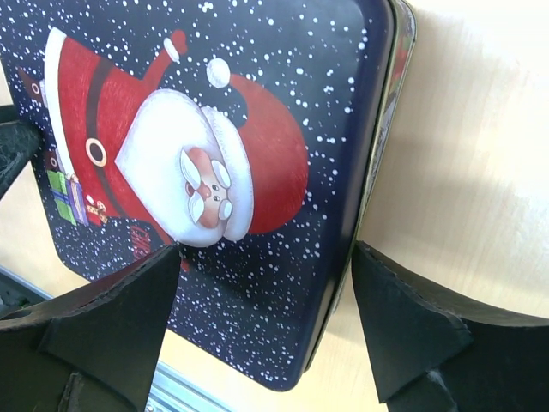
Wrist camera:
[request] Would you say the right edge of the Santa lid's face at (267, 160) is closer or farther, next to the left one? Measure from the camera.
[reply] Closer.
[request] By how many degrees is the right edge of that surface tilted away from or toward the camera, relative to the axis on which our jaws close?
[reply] 26° toward the camera.
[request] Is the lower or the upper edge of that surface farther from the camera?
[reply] The lower edge.
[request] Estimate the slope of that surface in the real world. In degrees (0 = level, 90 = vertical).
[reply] 1°.
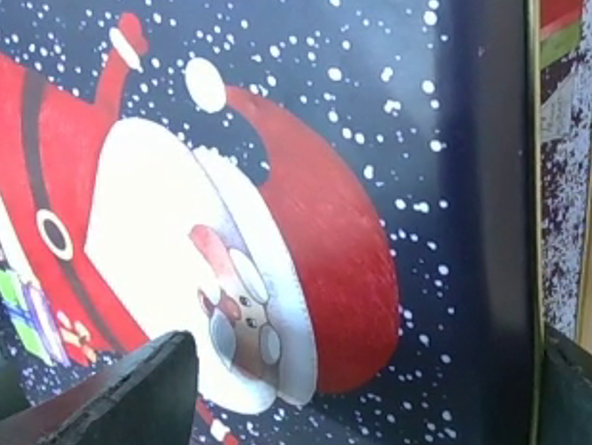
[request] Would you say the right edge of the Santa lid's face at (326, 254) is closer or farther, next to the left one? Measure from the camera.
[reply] Closer.
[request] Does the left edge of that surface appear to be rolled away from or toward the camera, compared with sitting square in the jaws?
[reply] Away from the camera.
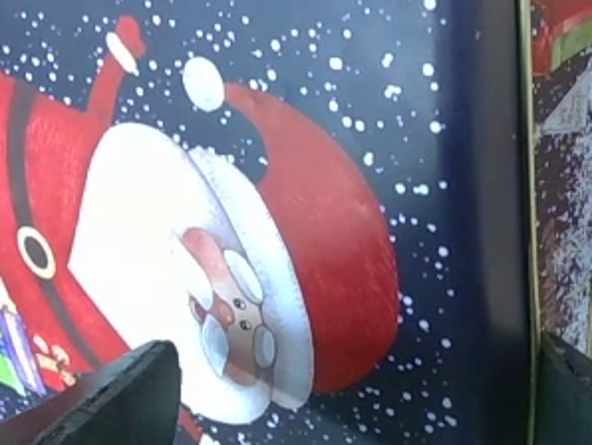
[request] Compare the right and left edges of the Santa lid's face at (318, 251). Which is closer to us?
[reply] The right edge.
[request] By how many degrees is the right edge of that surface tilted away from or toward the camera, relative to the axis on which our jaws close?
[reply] 32° toward the camera.
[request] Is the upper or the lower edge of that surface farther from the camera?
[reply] The lower edge.
